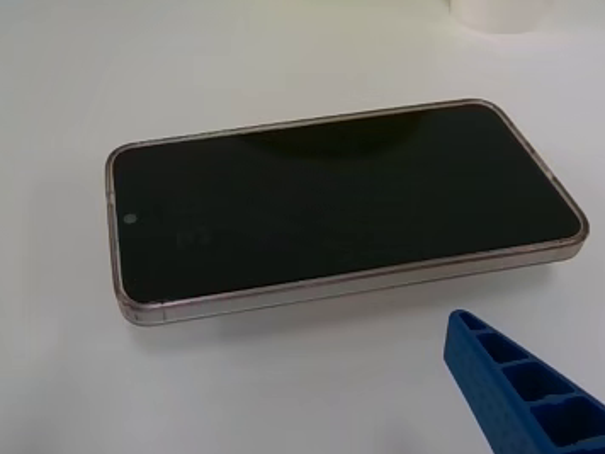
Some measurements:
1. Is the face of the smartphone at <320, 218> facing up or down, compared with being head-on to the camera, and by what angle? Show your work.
Normal (right, down, forward): [0.07, -0.66, -0.75]
Result: 42 deg up
